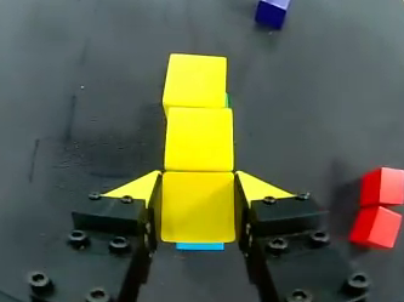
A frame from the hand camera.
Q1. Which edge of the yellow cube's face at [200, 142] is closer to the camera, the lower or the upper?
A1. Lower.

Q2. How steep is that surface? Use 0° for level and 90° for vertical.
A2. 2°.

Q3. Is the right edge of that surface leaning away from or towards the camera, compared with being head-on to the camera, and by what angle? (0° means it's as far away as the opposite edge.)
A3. 3° away.

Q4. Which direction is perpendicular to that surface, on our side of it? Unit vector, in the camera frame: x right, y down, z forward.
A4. x=0.06, y=-0.25, z=-0.97

